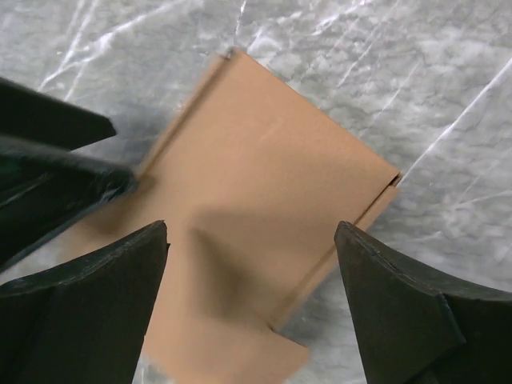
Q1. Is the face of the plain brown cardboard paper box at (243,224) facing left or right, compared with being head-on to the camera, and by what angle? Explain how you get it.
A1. Normal (right, down, forward): [-0.20, 0.00, -0.98]
Result: Left by 14 deg.

